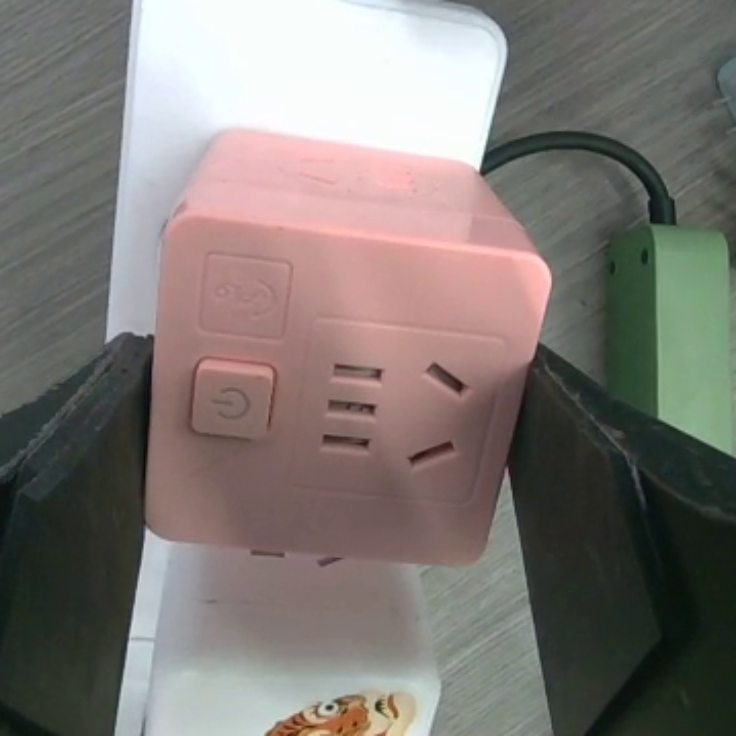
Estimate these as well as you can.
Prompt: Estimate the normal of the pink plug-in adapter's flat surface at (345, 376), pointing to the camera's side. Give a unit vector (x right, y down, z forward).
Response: x=0.05, y=0.40, z=-0.91

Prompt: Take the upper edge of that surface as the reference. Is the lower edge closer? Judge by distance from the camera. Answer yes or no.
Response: No.

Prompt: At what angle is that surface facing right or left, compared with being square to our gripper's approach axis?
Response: Right by 1°.

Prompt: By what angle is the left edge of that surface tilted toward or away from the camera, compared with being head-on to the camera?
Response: Toward by 1°.

